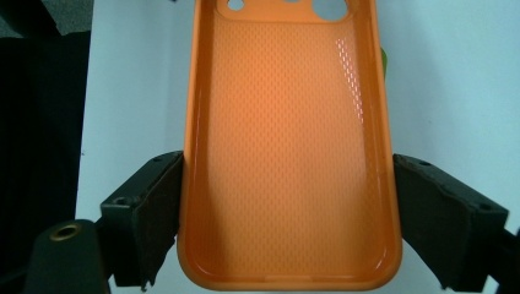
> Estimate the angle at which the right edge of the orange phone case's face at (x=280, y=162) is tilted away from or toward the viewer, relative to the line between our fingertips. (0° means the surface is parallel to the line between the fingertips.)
0 deg
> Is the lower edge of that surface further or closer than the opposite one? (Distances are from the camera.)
closer
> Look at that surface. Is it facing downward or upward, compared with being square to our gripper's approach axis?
up
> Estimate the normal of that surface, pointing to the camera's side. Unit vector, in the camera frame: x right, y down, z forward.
x=0.01, y=-0.26, z=-0.97
